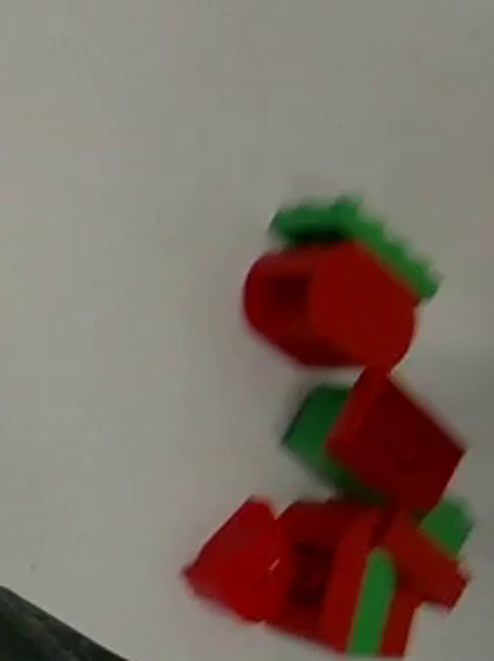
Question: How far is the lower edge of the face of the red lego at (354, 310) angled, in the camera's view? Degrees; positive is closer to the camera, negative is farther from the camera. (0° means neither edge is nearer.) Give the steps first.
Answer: Normal (right, down, forward): [0.74, 0.02, -0.68]
Result: -1

